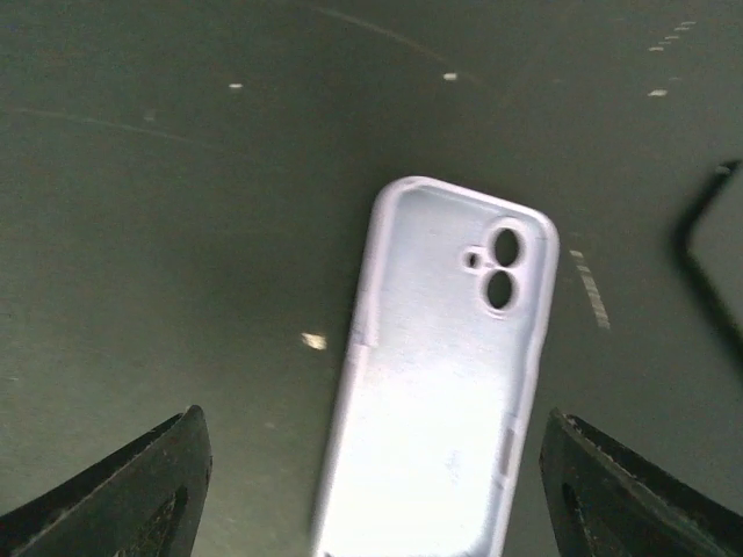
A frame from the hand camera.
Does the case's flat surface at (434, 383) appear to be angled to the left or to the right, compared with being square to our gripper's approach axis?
right
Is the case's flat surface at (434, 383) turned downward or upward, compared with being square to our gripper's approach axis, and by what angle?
23° up
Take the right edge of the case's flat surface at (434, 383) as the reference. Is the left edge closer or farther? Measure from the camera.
closer
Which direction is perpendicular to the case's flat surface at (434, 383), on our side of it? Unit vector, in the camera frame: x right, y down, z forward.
x=0.35, y=0.03, z=-0.94
